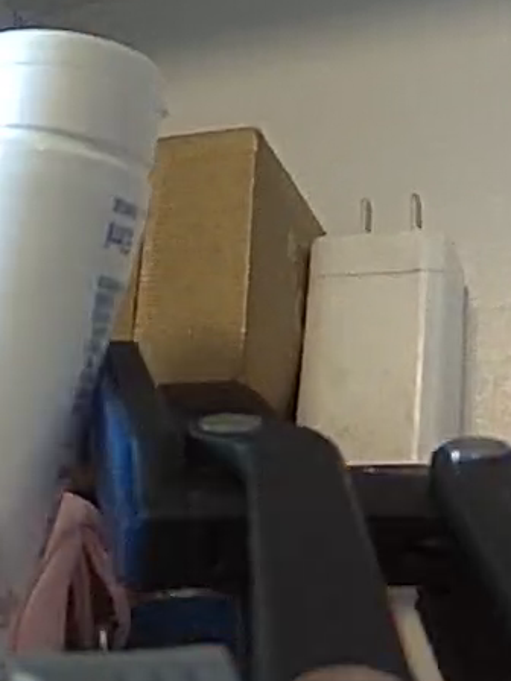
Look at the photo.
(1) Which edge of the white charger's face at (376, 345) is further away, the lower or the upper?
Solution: upper
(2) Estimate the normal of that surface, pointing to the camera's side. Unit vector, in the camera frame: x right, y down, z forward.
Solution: (-0.20, -0.34, -0.92)
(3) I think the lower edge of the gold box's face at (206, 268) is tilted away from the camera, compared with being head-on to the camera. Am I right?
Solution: no
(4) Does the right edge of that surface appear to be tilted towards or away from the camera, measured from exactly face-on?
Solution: towards
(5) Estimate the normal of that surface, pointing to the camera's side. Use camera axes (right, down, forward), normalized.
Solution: (-0.40, -0.29, -0.87)
